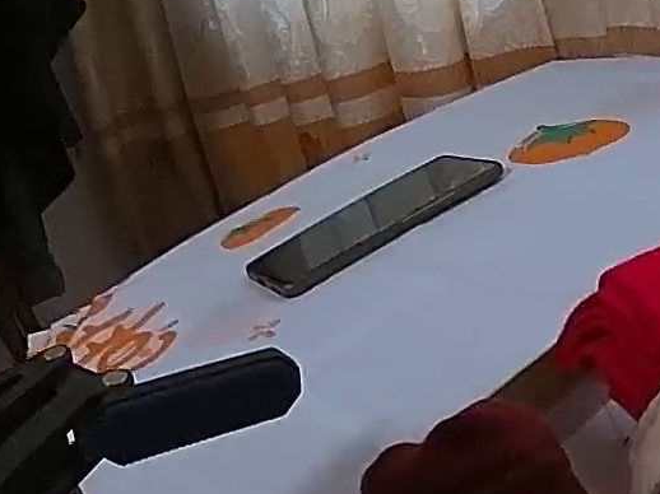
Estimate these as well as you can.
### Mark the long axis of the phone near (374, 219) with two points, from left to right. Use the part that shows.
(255, 290) and (497, 155)

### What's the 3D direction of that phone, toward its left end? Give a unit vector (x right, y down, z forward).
x=-0.84, y=0.46, z=-0.29

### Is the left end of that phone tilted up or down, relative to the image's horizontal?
Down.

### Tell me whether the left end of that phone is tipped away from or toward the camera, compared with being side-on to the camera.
Toward.

